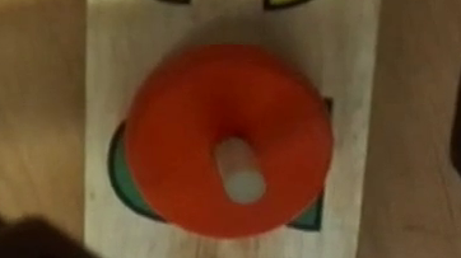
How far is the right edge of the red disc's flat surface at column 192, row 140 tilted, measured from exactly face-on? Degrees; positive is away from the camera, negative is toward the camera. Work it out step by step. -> Normal (right, down, forward): (0.08, 0.36, -0.93)
Result: 3
